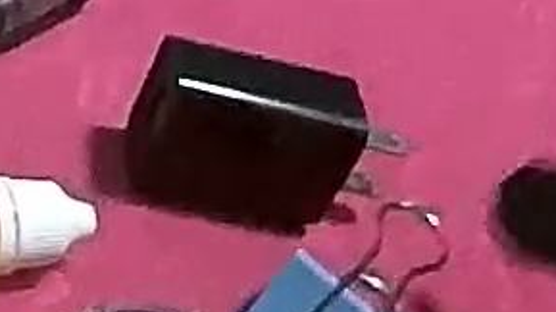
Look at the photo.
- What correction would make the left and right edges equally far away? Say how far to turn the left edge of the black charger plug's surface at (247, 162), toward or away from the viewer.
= Turn it 11 degrees away from the viewer.
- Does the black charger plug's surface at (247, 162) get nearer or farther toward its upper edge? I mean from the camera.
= Nearer.
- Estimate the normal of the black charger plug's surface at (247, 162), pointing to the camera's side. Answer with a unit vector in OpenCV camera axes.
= x=0.17, y=0.65, z=-0.74
